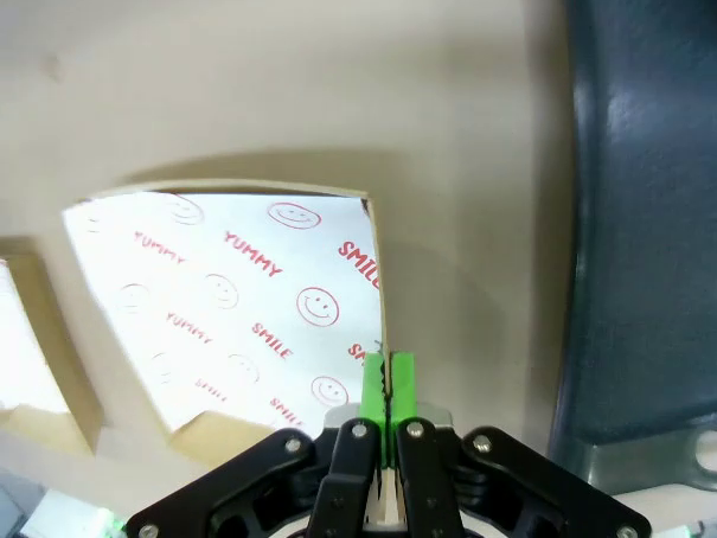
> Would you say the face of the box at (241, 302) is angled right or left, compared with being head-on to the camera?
Left
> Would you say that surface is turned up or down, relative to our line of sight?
Down
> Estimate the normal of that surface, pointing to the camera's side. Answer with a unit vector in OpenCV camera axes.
x=-0.25, y=0.51, z=-0.82
